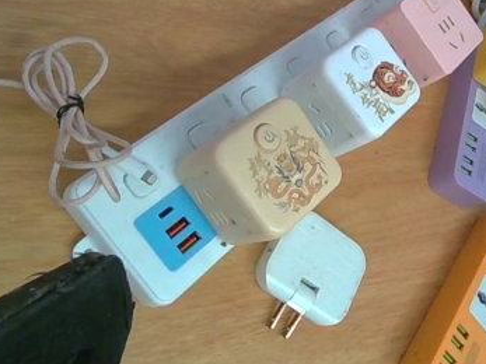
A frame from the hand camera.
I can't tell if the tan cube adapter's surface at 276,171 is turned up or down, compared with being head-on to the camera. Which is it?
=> up
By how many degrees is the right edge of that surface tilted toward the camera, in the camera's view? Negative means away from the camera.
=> -27
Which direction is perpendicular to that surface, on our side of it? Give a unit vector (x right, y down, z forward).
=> x=0.39, y=-0.15, z=-0.91
